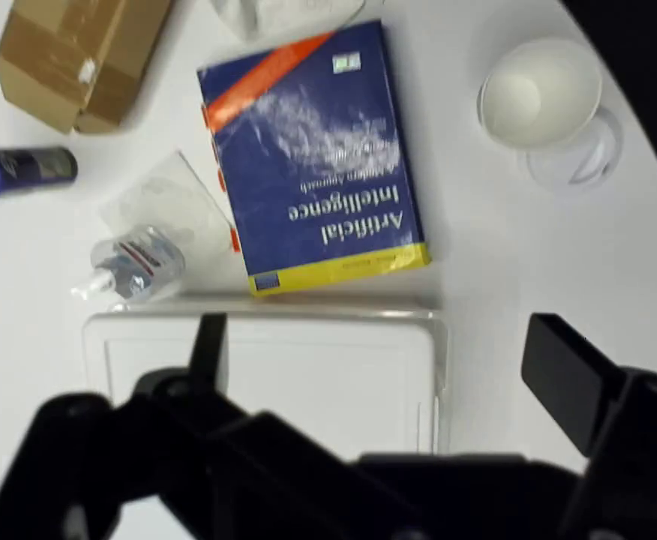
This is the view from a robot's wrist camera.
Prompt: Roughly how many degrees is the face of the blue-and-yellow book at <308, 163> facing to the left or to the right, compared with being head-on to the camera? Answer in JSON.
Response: {"direction": "left", "degrees": 7}

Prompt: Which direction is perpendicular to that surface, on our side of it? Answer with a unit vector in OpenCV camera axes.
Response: x=-0.08, y=0.15, z=-0.98

